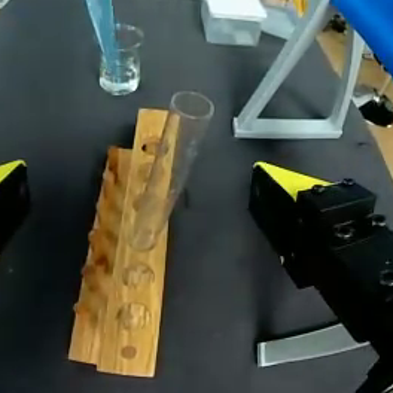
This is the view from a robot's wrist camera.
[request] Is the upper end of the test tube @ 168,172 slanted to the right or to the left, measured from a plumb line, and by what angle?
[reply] Right by 7°
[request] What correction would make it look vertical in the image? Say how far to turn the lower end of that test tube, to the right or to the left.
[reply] Turn it right by 20°
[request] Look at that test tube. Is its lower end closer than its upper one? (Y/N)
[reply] N
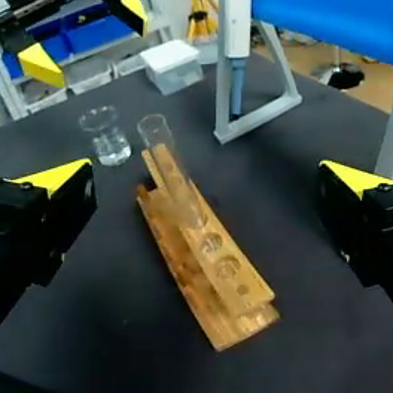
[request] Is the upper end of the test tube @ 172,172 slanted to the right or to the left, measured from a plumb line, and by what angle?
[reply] Left by 1°
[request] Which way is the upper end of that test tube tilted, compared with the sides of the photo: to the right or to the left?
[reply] Left
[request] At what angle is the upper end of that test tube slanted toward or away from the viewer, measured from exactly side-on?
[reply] Toward by 44°
